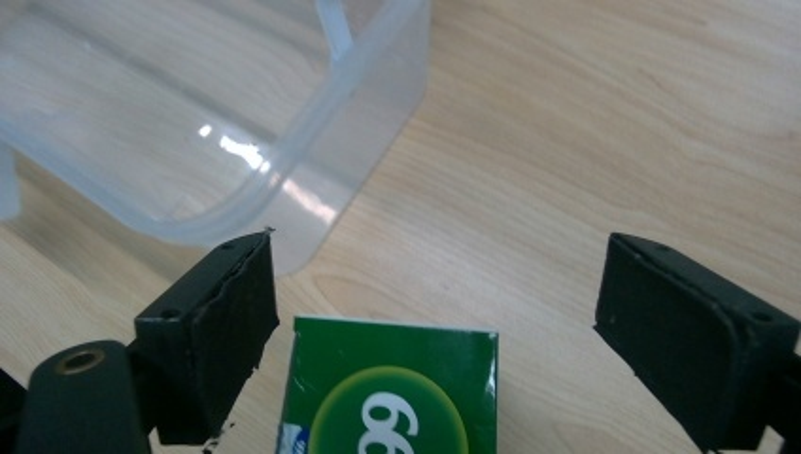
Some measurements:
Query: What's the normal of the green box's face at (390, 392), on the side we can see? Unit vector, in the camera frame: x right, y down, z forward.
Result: (-0.05, -0.29, -0.96)
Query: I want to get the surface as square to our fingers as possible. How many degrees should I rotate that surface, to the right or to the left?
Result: Turn it 4° to the right
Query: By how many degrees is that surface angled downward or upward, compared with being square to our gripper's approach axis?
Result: 35° upward
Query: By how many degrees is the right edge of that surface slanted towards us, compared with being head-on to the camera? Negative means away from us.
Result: 4
